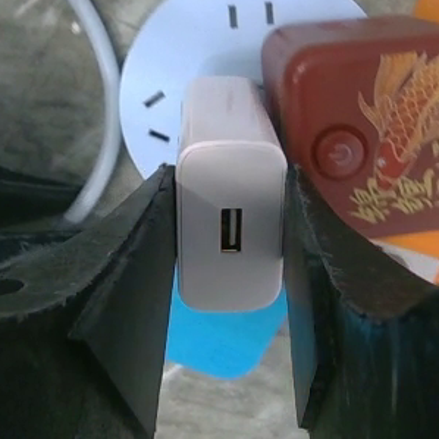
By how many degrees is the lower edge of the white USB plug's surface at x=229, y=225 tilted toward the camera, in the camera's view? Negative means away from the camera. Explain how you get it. Normal (right, down, forward): x=0.05, y=0.42, z=-0.91
Result: -25
